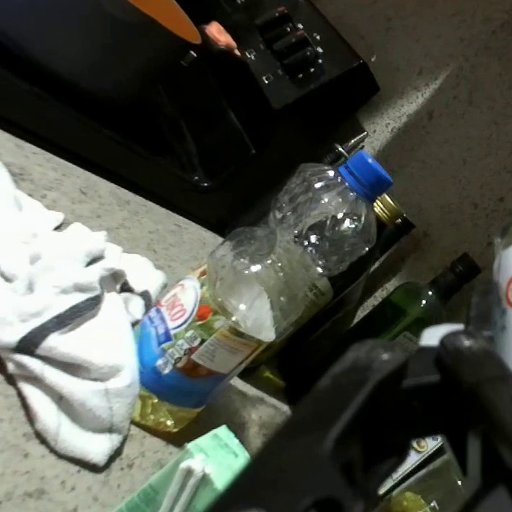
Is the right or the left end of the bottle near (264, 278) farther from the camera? left
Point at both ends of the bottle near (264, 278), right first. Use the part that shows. (381, 166) and (123, 413)
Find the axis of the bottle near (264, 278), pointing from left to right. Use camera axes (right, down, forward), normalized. x=0.69, y=-0.71, z=-0.16
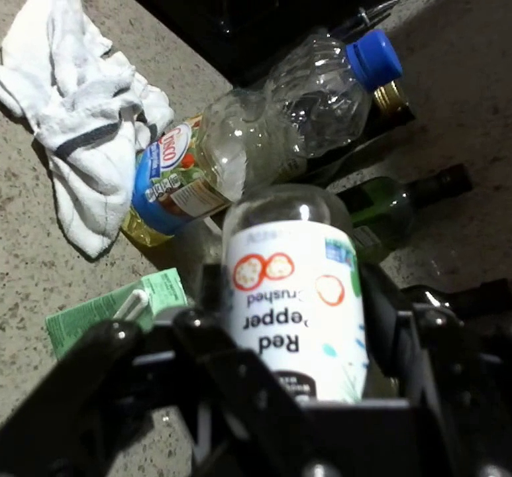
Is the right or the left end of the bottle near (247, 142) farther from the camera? left
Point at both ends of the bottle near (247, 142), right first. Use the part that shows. (393, 49) and (118, 223)
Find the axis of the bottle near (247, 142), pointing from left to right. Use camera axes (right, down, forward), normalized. x=0.84, y=-0.45, z=-0.32
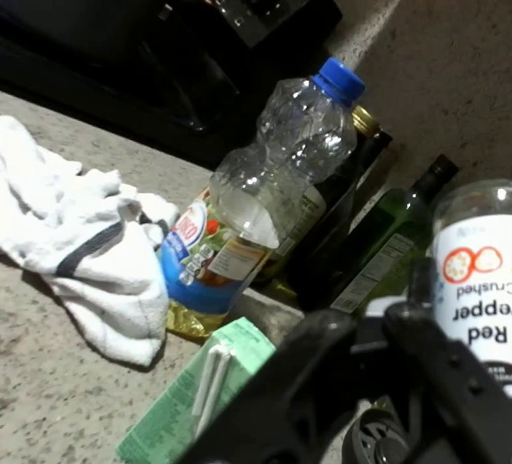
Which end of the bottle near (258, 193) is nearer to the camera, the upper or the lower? upper
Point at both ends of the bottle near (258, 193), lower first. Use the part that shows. (162, 325) and (348, 69)
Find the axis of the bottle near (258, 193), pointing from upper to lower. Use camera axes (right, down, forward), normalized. x=-0.55, y=0.80, z=0.24
